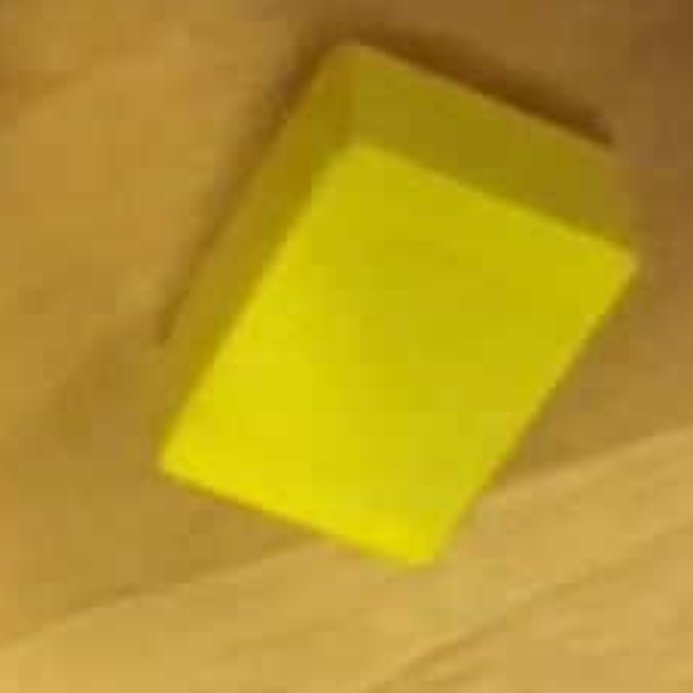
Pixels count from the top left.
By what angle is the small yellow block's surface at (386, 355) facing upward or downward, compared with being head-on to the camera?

34° down

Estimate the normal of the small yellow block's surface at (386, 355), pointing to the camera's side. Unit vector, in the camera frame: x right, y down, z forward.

[0.04, 0.55, -0.83]

